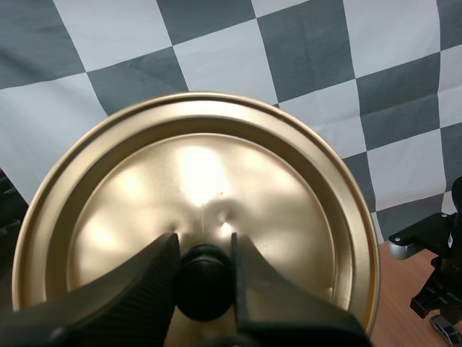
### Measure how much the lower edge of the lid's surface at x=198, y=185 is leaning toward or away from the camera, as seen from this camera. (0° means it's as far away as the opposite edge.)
2 deg toward

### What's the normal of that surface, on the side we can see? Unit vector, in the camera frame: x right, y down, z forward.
[0.02, -0.07, -1.00]

